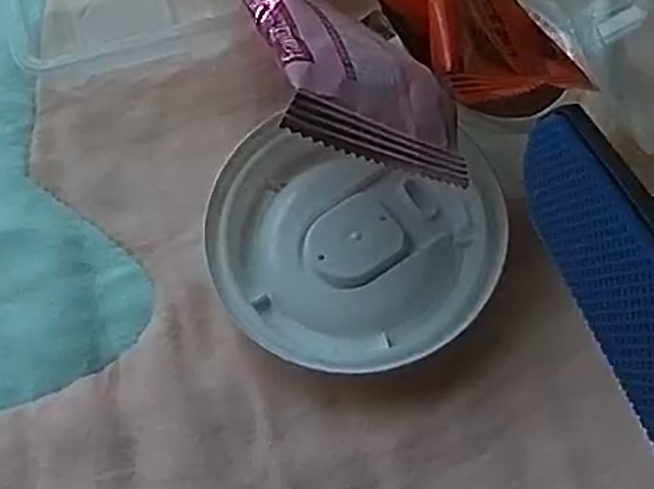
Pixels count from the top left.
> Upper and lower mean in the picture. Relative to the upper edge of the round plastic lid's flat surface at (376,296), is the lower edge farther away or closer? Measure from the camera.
Closer
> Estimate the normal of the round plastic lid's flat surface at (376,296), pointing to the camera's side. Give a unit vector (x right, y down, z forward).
[-0.04, -0.30, -0.95]
